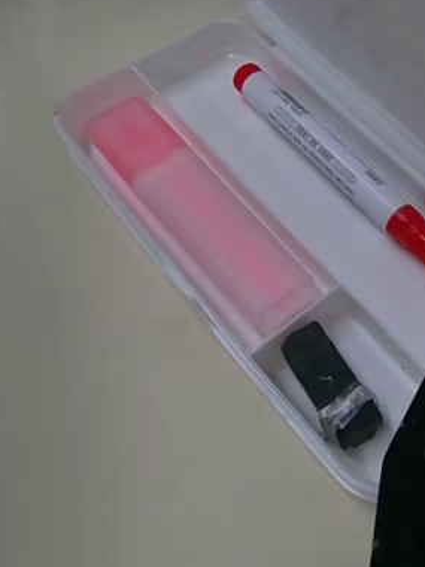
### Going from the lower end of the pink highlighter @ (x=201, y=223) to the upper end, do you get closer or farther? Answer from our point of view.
Farther

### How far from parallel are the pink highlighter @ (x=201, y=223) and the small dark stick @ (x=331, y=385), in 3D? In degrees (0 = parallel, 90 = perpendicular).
8 deg

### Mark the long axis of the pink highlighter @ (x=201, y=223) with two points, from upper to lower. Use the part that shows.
(x=104, y=111) and (x=287, y=322)

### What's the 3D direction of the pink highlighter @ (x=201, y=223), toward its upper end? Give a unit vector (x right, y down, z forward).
x=-0.54, y=-0.68, z=0.49

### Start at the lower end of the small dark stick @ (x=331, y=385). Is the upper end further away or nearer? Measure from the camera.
Further away

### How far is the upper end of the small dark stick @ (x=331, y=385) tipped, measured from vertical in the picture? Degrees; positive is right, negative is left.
-32

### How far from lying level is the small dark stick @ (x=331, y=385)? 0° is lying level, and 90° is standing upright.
3 deg

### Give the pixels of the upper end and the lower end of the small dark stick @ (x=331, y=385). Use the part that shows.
(x=296, y=330) and (x=366, y=441)

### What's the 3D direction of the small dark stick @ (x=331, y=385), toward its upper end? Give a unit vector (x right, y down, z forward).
x=-0.44, y=-0.78, z=0.46

